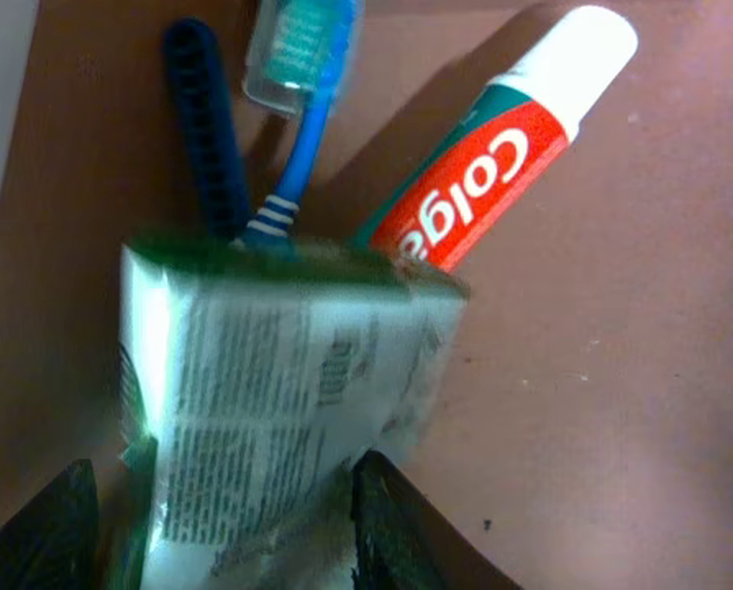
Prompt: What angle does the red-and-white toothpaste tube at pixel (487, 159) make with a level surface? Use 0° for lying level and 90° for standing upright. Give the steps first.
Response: Ends: upper (619, 15); lower (385, 270)
Axis, lower to upper (right, down, forward): [0.66, -0.75, 0.11]
Up: [-0.20, -0.08, -0.98]
Result: 11°.

